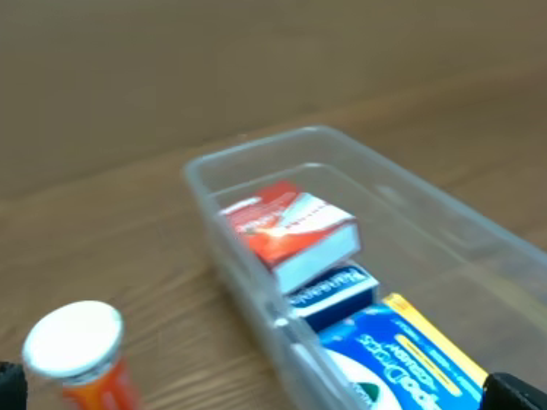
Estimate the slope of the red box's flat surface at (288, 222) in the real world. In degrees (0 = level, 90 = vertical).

2°

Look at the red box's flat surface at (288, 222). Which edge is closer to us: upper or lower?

The lower edge

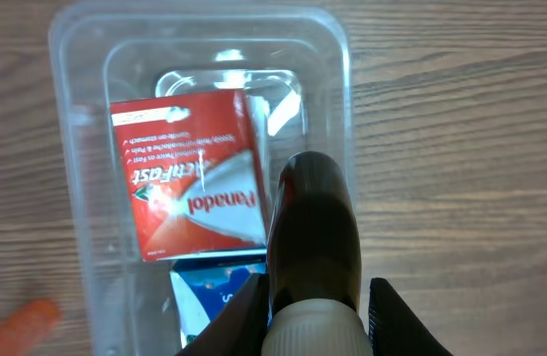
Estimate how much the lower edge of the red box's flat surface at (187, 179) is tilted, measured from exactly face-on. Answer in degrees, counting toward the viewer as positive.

-7

